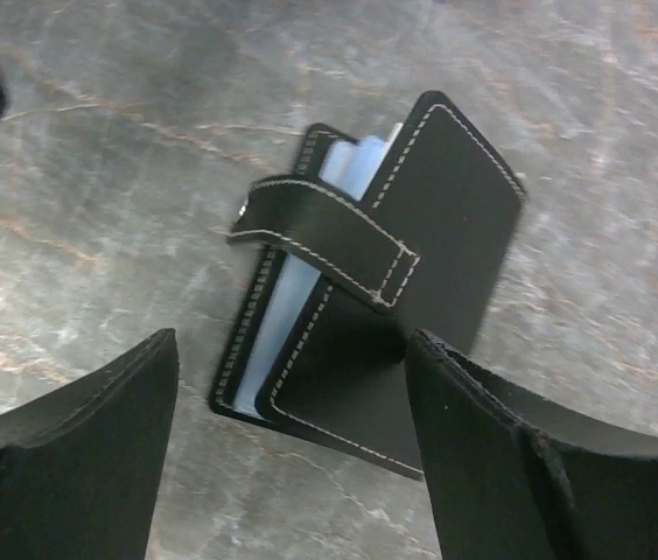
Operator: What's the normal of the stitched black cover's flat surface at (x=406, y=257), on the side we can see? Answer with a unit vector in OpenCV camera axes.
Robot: (0.62, 0.06, -0.79)
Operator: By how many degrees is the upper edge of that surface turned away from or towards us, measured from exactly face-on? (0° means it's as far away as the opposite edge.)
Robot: Towards by 2°.
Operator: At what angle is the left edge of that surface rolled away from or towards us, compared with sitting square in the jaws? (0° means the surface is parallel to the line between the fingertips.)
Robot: Towards by 34°.
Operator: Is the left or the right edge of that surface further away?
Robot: Right.
